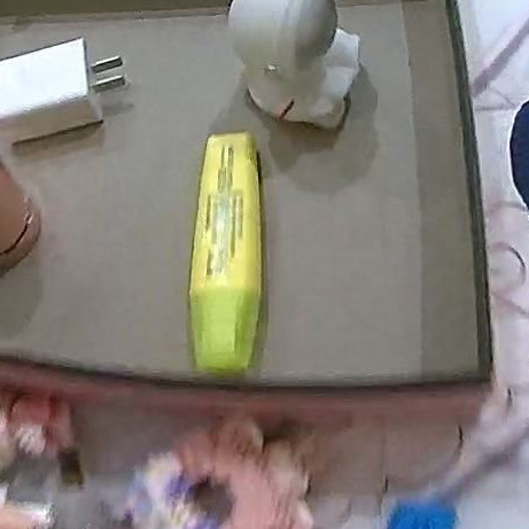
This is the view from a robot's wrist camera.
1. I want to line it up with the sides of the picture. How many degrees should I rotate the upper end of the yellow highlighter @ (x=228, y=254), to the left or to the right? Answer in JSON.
{"turn": "left", "degrees": 2}
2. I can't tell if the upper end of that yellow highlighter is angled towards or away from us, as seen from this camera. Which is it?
Away
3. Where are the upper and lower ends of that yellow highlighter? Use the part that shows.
(x=232, y=131) and (x=223, y=376)
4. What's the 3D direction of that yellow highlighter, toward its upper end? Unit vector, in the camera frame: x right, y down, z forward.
x=0.00, y=-0.91, z=0.41
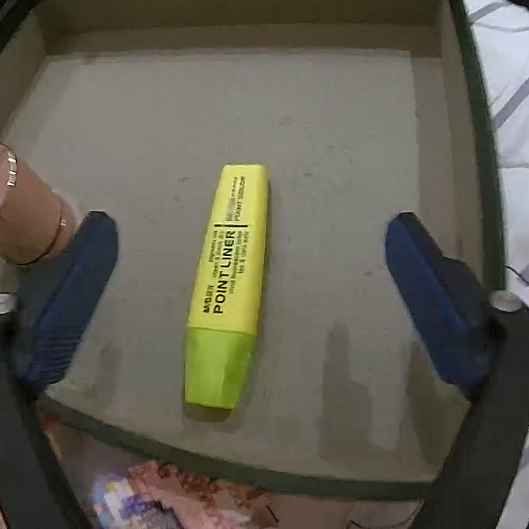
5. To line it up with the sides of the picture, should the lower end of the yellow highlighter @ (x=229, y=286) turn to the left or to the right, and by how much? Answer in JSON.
{"turn": "right", "degrees": 8}
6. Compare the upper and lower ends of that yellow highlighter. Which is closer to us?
Lower
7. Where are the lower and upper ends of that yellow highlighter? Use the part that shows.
(x=211, y=407) and (x=246, y=163)
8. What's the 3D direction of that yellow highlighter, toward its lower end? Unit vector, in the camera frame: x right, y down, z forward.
x=-0.10, y=0.94, z=-0.32
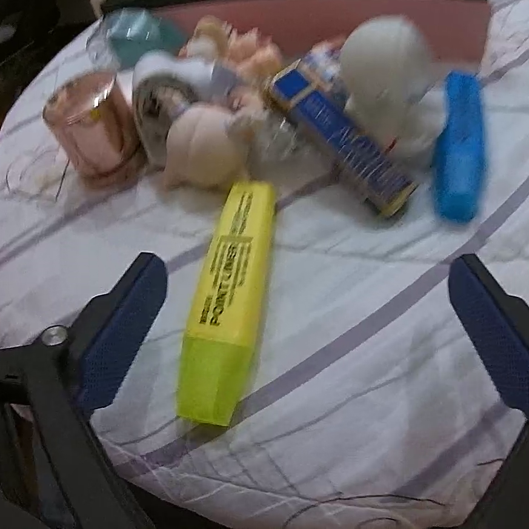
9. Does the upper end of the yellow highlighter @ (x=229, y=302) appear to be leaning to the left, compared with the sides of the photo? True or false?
False
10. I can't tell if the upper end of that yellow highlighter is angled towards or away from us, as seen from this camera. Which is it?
Away
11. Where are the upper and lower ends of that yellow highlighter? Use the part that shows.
(x=258, y=180) and (x=203, y=423)
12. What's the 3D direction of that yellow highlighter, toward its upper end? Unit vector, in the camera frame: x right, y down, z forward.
x=0.16, y=-0.85, z=0.50
